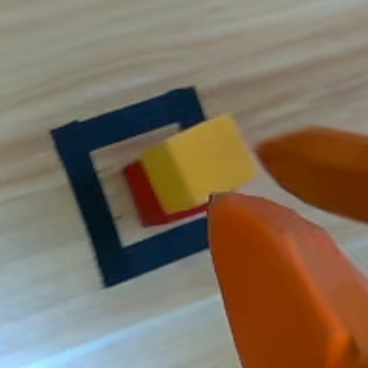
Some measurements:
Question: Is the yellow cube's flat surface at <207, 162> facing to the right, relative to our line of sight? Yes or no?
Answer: yes

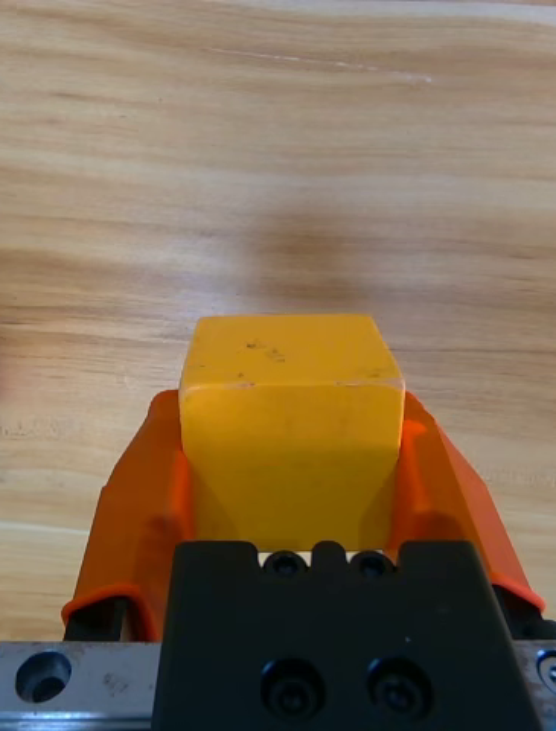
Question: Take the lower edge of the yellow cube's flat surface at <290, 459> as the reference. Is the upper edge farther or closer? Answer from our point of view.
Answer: closer

